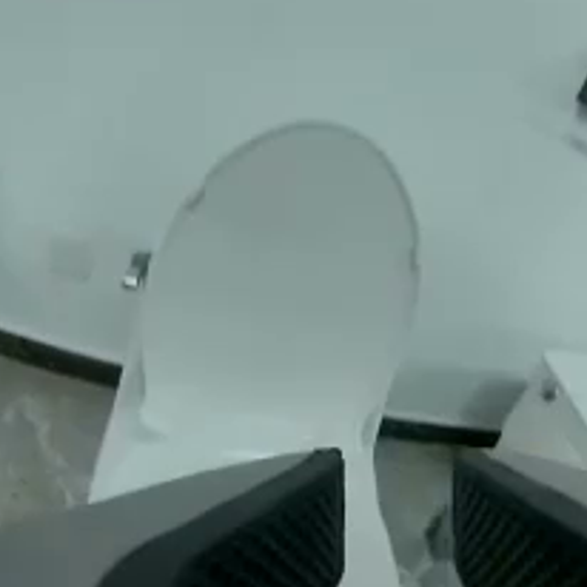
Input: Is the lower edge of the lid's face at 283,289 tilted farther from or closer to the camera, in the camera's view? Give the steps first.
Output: Normal (right, down, forward): [0.06, 0.36, -0.93]
Result: Farther.
